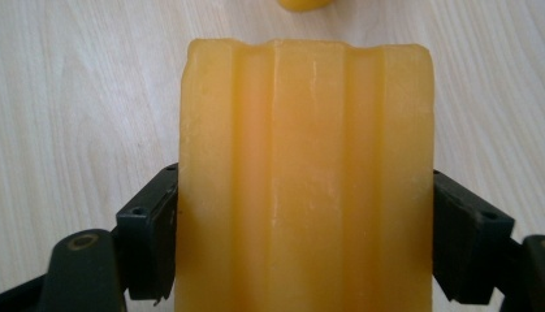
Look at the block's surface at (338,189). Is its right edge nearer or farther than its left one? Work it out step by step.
Normal (right, down, forward): (0.09, 0.00, -1.00)
Result: Farther
